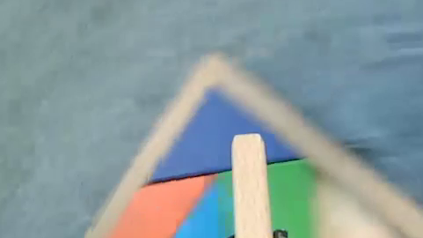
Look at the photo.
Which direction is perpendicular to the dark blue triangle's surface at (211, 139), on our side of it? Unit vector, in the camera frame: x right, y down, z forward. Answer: (-0.41, -0.15, -0.90)
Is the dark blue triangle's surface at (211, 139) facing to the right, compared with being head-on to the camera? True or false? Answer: False.
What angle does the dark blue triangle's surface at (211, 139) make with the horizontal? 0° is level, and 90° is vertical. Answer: 3 degrees.
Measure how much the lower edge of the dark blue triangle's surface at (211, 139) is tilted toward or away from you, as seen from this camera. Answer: Toward by 6 degrees.
